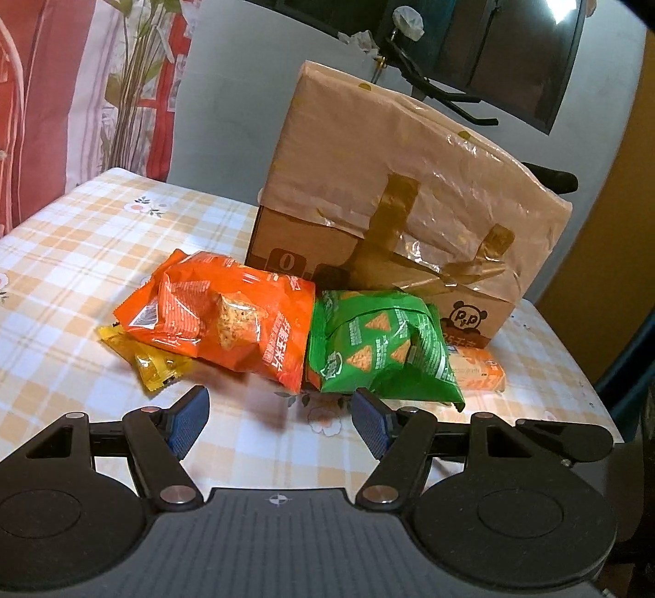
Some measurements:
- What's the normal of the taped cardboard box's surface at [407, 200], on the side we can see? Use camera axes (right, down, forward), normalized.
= [-0.02, 0.55, -0.83]
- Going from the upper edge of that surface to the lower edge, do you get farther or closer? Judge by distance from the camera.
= farther
